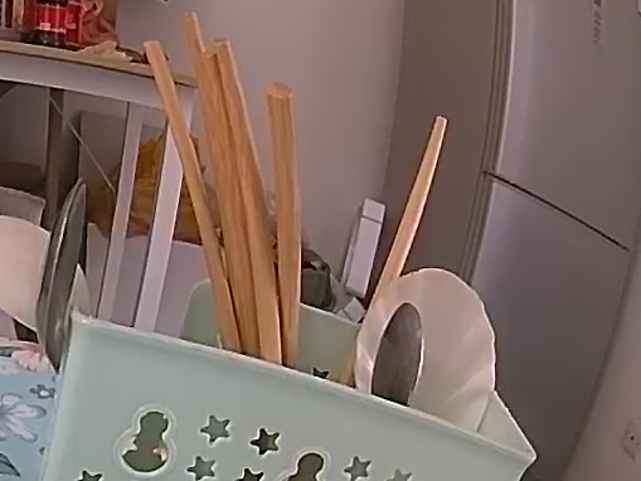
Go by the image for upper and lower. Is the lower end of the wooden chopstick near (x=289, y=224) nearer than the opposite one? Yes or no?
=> No
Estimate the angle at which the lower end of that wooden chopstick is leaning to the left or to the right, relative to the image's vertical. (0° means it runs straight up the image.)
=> 2 degrees to the right
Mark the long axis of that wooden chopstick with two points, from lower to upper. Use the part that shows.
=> (x=288, y=365) and (x=278, y=83)
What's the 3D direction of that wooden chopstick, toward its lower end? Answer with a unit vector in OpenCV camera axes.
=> (-0.06, 0.79, 0.61)
